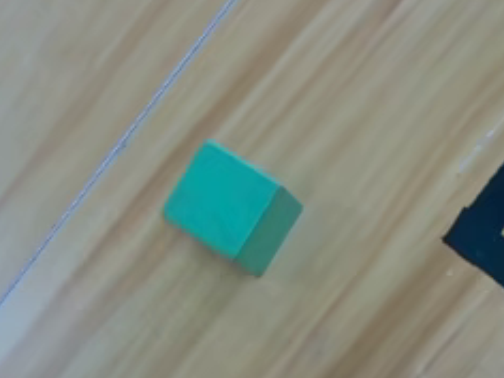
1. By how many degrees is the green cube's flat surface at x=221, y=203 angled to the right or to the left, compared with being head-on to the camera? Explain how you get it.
Normal (right, down, forward): [-0.34, -0.28, -0.90]
Result: Left by 22°
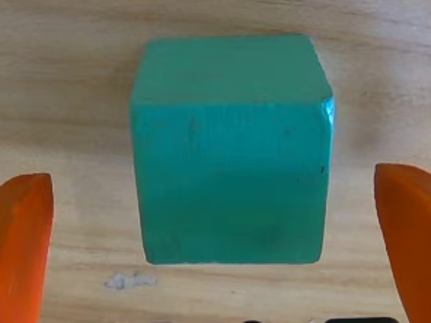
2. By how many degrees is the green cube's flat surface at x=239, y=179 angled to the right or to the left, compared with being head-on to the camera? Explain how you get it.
Normal (right, down, forward): [0.00, 0.48, -0.88]
Result: Right by 3°
